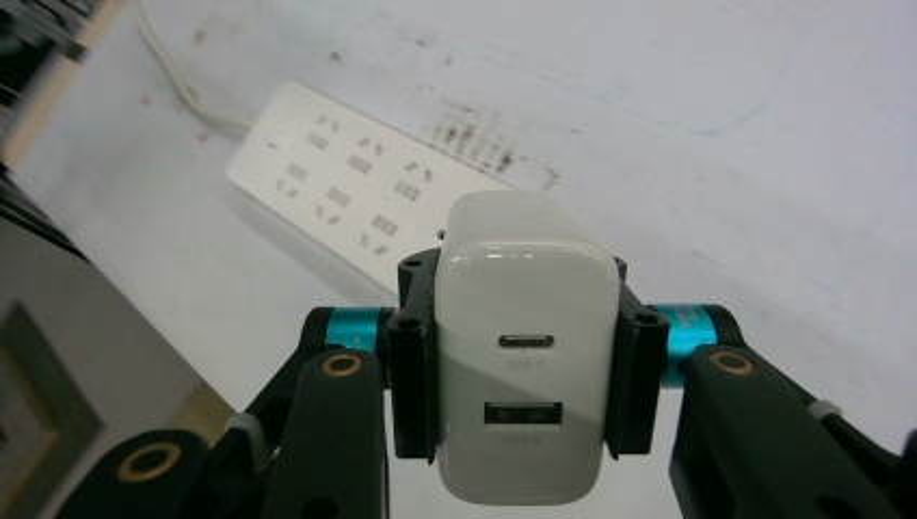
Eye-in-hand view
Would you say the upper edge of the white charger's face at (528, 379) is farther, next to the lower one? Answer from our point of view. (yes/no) no
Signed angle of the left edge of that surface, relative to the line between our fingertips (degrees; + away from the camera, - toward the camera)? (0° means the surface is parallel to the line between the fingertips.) 1
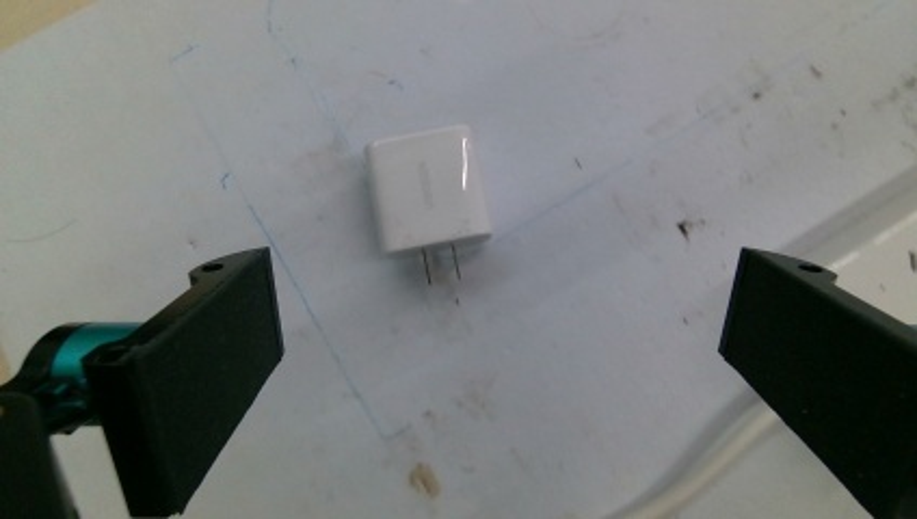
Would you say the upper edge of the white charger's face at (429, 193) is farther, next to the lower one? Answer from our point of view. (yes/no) yes
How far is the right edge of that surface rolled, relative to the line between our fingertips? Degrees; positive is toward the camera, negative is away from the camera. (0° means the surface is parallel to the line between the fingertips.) 0
